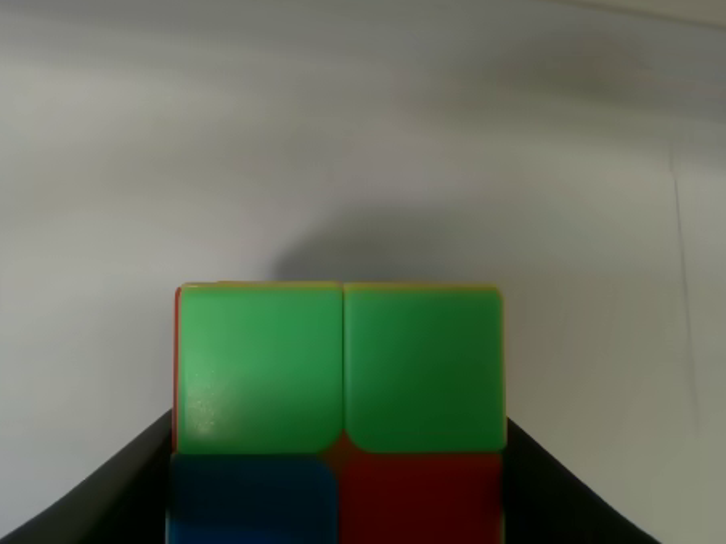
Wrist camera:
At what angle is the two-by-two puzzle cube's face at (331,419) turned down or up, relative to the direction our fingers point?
35° up
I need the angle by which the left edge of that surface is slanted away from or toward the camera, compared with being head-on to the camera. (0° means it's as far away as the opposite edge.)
2° toward
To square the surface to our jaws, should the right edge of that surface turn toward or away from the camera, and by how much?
turn it 3° toward the camera
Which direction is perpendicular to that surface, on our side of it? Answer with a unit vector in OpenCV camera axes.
(0.10, -0.10, -0.99)
